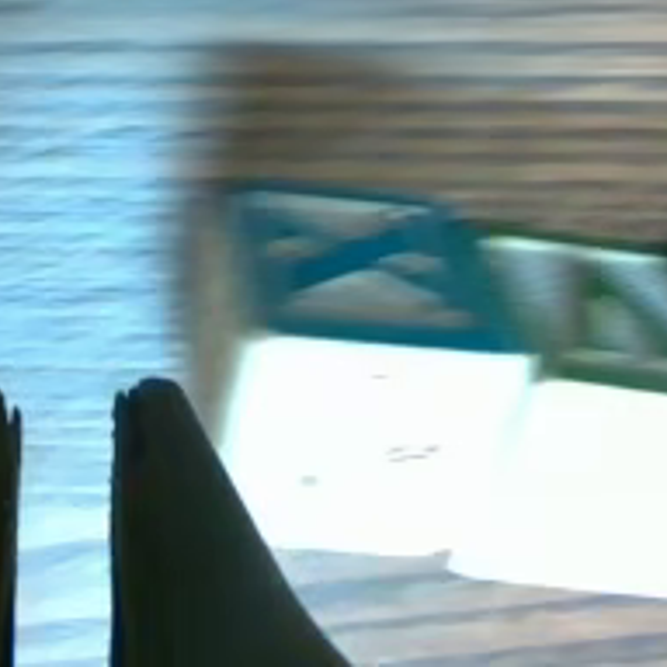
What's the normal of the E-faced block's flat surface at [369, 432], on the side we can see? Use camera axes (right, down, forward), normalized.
(0.18, 0.61, -0.77)
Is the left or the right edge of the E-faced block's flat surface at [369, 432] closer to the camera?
the left edge
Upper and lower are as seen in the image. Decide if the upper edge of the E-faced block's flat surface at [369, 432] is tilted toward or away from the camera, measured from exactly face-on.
toward the camera
